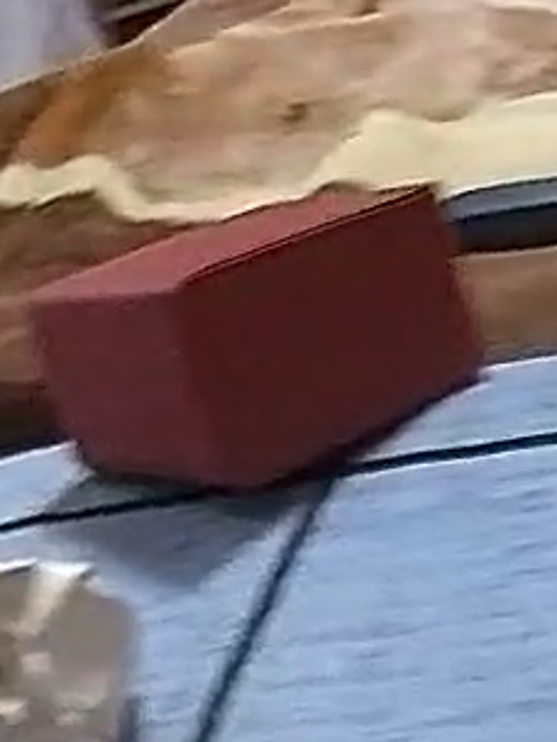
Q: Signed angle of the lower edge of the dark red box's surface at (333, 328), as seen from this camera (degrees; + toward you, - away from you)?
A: 0
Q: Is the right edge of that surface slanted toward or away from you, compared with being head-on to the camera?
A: Away.
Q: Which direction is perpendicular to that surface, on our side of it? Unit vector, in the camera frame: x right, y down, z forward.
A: [0.54, 0.01, -0.84]
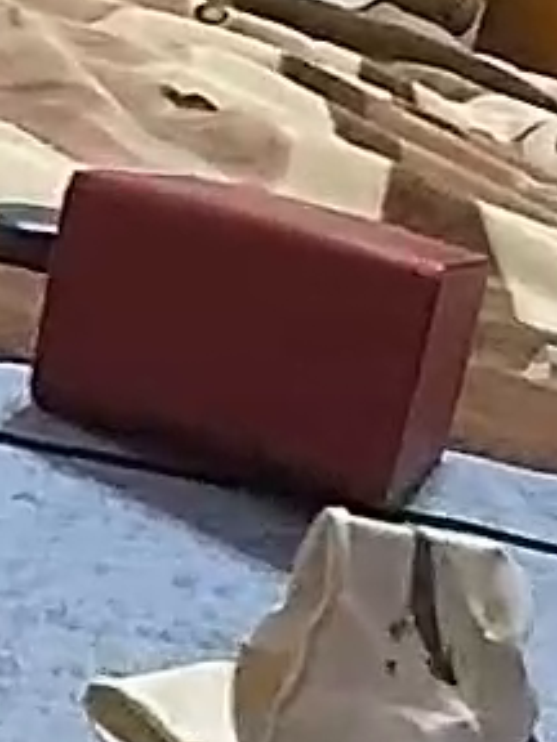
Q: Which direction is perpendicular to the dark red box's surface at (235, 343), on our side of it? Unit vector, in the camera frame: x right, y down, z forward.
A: [-0.21, 0.16, -0.96]
